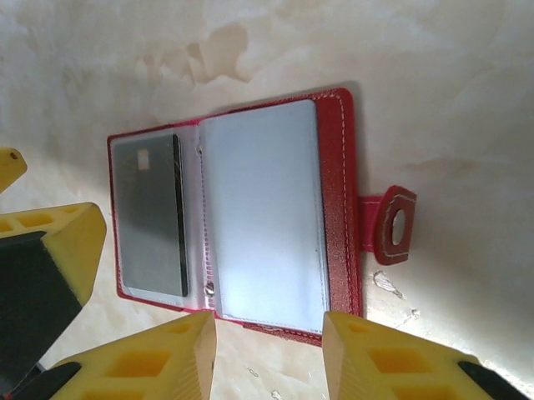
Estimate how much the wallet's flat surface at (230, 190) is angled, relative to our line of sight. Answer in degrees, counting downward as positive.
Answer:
6
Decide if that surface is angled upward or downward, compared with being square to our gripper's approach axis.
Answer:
Up.
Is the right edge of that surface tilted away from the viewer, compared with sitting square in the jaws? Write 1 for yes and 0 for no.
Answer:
0
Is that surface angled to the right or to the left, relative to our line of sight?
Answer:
Left.
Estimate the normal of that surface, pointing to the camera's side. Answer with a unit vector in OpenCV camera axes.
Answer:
(-0.52, 0.11, -0.85)
